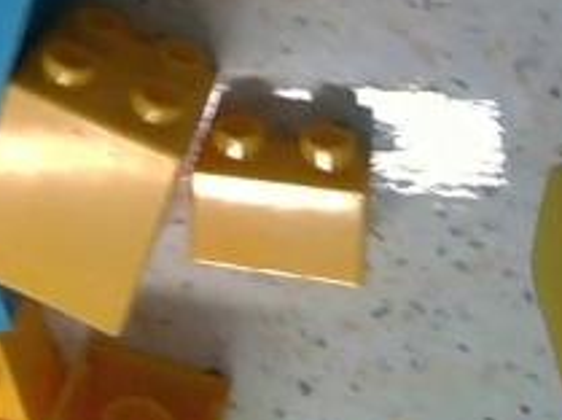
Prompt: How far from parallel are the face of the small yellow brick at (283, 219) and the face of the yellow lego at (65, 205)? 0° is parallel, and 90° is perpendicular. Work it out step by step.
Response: Normal (right, down, forward): [-0.14, 0.53, -0.84]
Other normal: [-0.14, 0.54, -0.83]
Result: 1°

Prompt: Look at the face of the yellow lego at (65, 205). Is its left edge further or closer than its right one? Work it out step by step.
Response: Normal (right, down, forward): [-0.14, 0.54, -0.83]
Result: further

